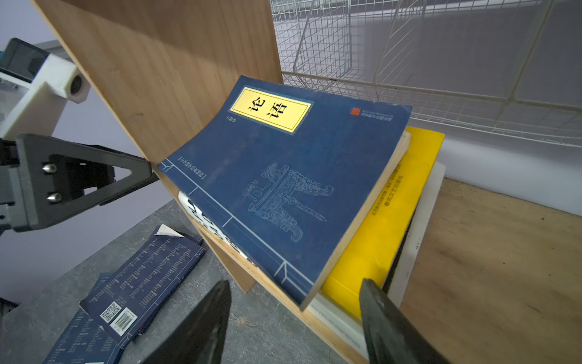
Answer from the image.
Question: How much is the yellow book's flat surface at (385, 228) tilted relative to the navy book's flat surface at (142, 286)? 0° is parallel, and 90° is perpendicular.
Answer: 10 deg.

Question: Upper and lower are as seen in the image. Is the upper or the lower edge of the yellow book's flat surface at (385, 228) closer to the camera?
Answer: Lower.

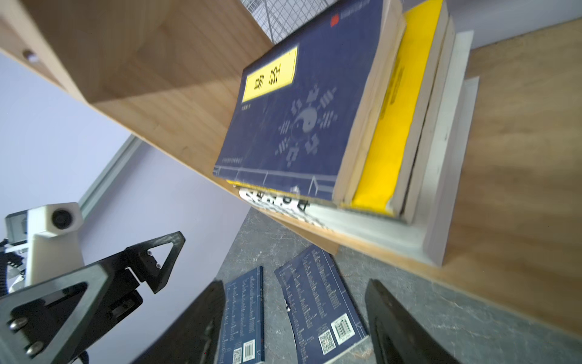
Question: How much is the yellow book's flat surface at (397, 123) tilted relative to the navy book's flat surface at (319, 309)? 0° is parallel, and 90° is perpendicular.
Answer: 11 deg.

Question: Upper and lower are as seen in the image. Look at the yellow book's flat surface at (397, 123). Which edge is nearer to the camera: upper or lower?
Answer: Lower.

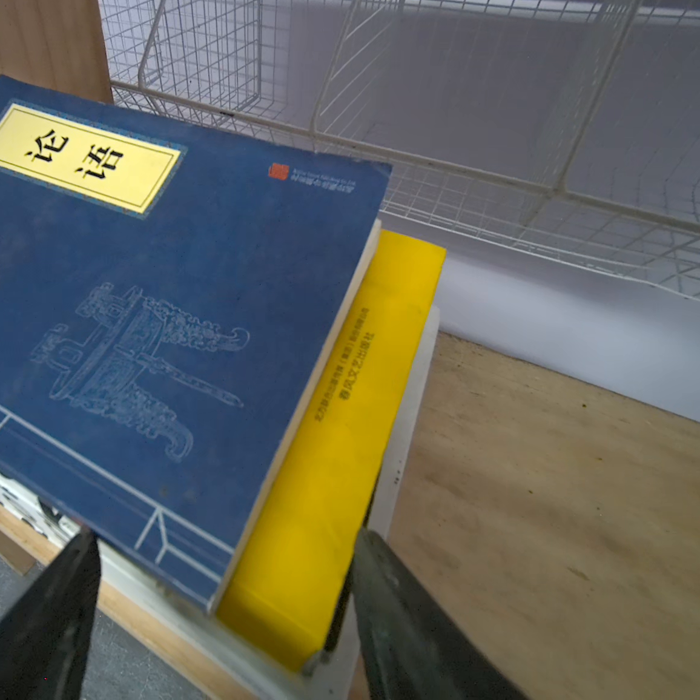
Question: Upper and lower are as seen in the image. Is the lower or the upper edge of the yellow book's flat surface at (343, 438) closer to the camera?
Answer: Lower.

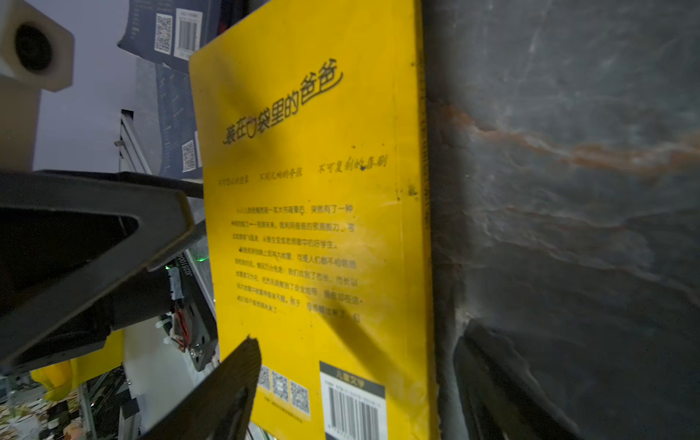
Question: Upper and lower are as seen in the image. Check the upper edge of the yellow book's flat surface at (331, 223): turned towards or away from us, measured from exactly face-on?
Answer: Towards.

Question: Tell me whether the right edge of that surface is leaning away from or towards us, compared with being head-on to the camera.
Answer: Towards.

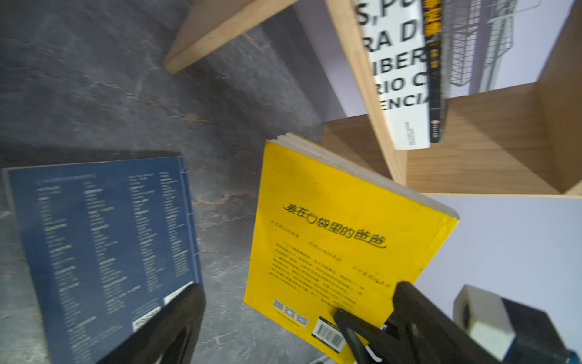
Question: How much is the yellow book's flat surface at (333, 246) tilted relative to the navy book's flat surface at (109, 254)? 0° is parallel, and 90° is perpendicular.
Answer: 83 deg.

